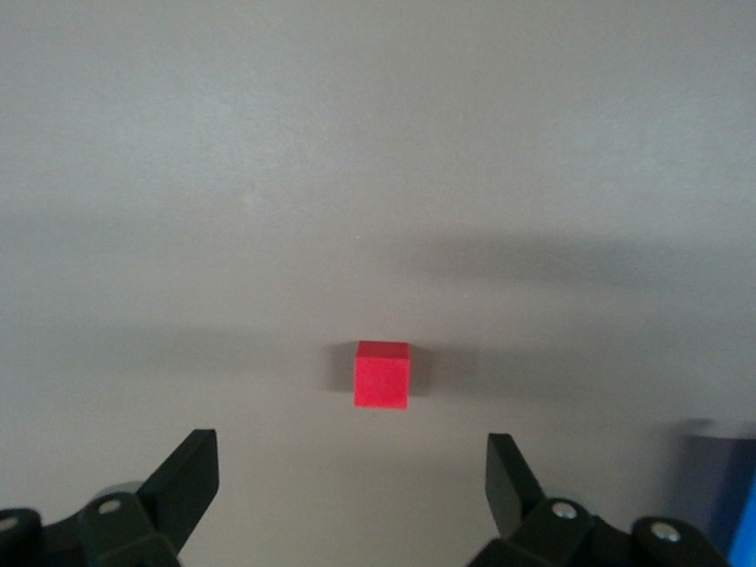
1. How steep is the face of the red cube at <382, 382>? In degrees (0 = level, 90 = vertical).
4 degrees
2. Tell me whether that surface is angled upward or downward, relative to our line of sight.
downward
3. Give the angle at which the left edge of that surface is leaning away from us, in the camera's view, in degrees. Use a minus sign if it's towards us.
5
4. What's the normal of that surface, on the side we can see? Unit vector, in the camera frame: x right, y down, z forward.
x=-0.09, y=0.13, z=-0.99
